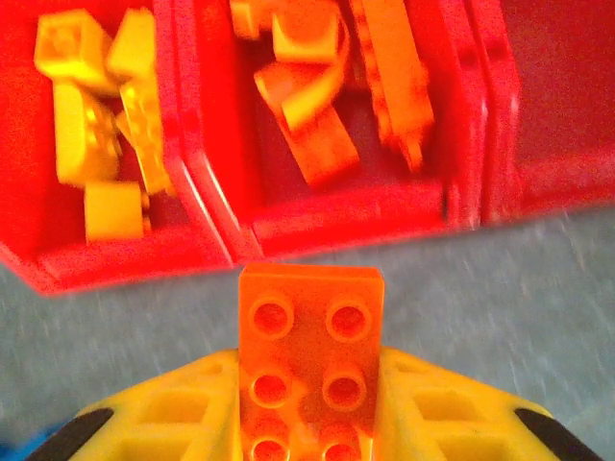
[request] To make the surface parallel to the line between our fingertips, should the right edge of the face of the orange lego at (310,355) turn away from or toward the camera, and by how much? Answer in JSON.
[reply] {"turn": "toward", "degrees": 1}
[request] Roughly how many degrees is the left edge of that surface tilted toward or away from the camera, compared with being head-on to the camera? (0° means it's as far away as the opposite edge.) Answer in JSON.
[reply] {"direction": "toward", "degrees": 1}
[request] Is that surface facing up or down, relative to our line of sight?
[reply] Down.
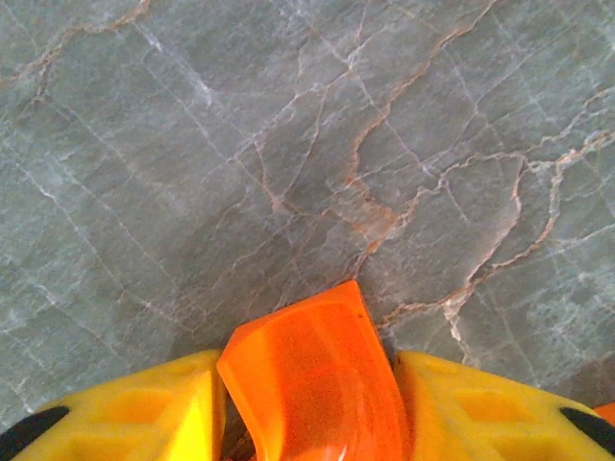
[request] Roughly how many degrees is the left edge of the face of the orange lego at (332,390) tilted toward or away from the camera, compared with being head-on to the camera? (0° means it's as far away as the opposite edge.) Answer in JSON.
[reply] {"direction": "away", "degrees": 1}
